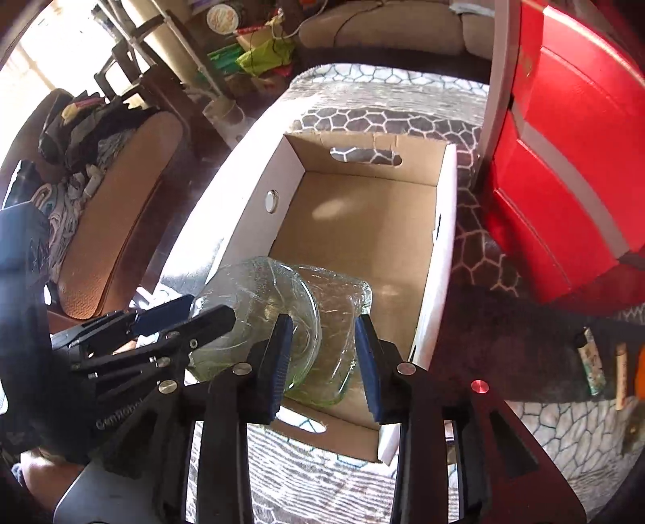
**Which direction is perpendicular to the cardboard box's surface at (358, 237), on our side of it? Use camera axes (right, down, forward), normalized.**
x=-0.28, y=-0.36, z=-0.89

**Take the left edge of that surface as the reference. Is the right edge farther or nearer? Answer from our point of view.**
Nearer

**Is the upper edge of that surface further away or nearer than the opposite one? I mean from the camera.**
Further away

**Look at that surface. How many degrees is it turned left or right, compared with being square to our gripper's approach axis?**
Left by 21 degrees

